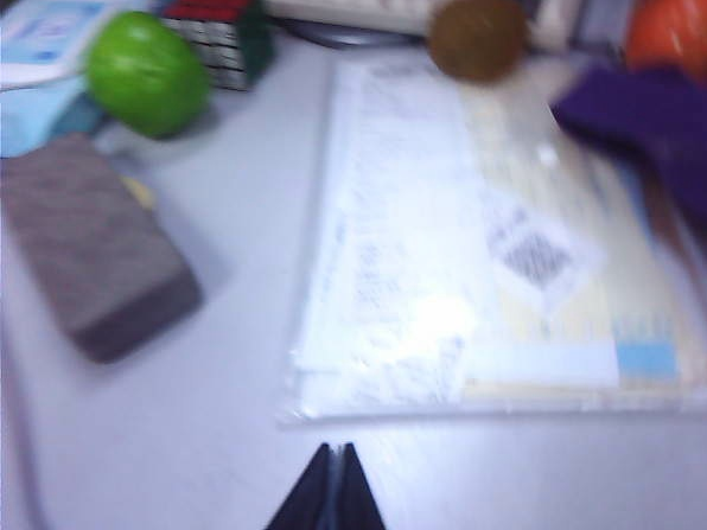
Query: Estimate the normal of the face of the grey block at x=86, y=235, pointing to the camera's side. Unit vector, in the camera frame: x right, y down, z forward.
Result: [-0.10, -0.62, -0.78]
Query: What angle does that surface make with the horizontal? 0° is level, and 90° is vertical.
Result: 3°
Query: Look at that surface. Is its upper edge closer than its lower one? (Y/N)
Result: N
